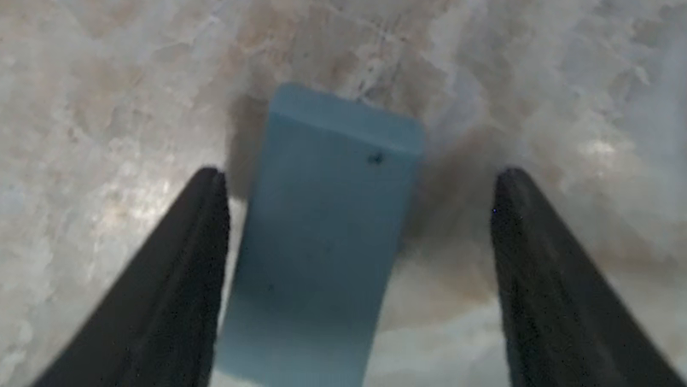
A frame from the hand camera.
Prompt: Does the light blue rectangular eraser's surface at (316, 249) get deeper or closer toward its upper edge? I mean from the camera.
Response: Closer.

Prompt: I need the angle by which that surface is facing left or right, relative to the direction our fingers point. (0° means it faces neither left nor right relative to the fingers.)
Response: Left by 4 degrees.

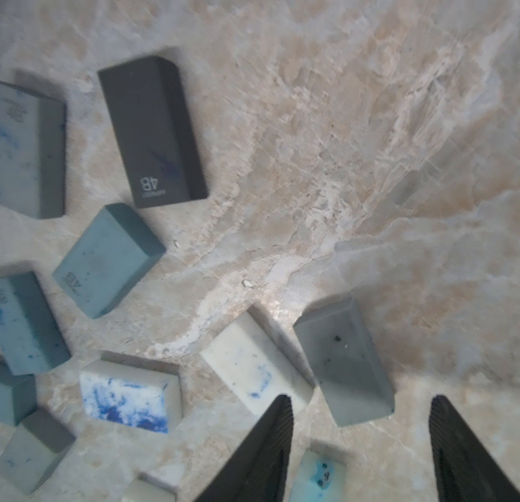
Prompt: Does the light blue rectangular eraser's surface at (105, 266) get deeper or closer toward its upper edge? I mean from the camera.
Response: Closer.

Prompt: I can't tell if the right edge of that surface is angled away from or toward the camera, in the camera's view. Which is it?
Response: Toward the camera.

